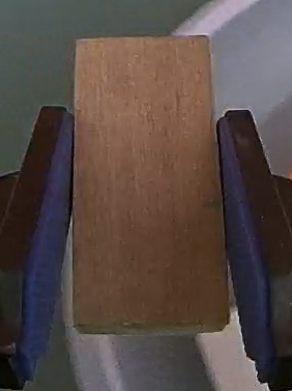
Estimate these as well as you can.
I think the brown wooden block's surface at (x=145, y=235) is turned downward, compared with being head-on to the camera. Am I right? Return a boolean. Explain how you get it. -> Normal (right, down, forward): [-0.08, -0.23, -0.97]
Result: false
